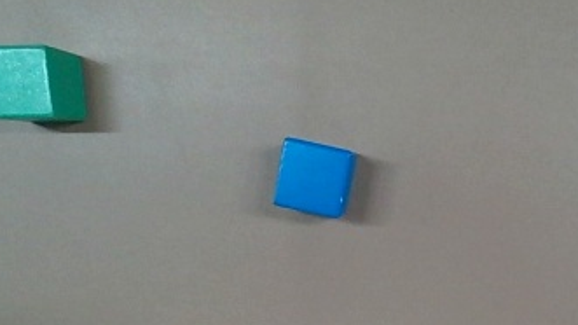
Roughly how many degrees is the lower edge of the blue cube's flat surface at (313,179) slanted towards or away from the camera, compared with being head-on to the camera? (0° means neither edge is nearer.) Away by 2 deg.
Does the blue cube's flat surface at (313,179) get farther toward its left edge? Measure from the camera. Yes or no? Yes.
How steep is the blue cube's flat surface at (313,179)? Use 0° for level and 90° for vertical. 0 deg.
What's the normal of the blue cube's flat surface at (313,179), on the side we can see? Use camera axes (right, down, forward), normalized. [-0.21, 0.01, -0.98]
